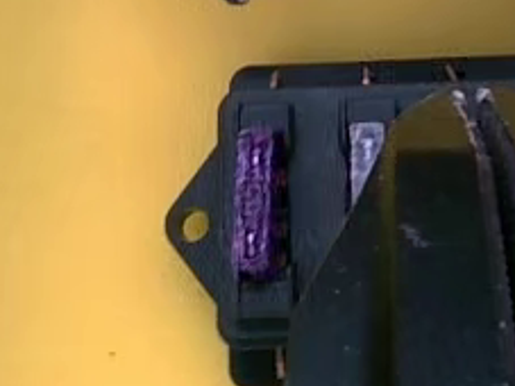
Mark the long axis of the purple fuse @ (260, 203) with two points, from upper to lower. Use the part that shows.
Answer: (261, 127) and (259, 280)
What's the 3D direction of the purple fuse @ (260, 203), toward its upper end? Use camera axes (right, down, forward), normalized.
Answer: x=0.00, y=-0.99, z=0.13
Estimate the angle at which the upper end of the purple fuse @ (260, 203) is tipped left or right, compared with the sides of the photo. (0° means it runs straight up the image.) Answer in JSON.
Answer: {"direction": "right", "degrees": 1}
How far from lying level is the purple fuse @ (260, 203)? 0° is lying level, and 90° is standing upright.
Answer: 1°.
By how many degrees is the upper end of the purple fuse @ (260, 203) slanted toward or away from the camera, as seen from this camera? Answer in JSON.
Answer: {"direction": "away", "degrees": 7}
